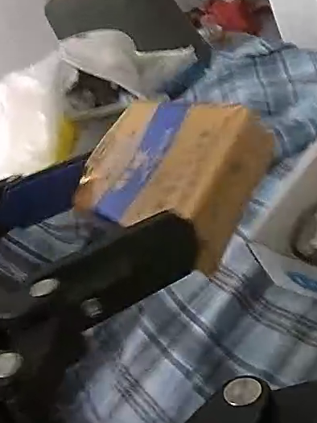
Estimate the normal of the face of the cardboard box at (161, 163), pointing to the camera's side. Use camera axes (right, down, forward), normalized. (-0.66, -0.51, -0.55)
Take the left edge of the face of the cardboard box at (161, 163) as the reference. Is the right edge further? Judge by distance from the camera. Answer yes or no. no
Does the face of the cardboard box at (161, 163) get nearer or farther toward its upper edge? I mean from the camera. farther
